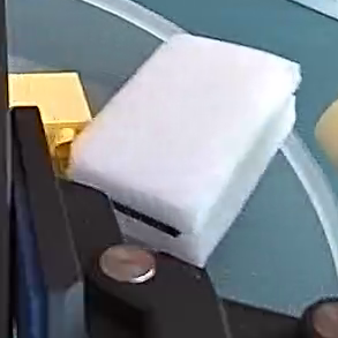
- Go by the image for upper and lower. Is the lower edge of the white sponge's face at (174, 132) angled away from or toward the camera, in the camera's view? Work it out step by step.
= Normal (right, down, forward): (-0.11, -0.55, -0.83)
Result: Toward.
